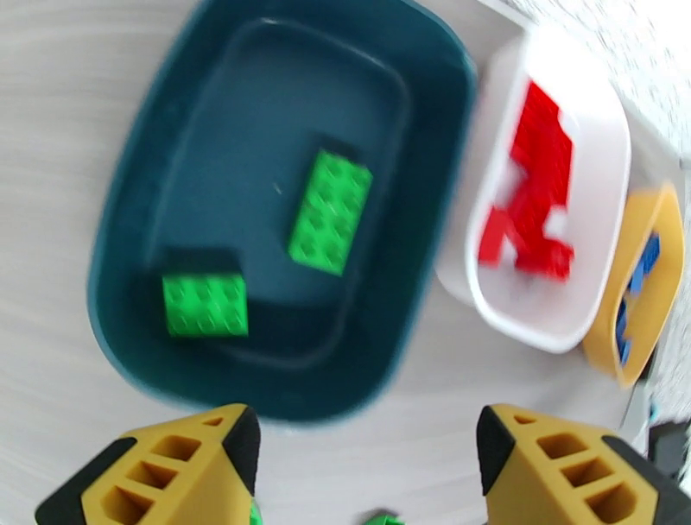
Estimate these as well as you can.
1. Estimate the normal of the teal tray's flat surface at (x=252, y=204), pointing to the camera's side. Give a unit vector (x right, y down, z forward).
x=0.33, y=0.10, z=-0.94
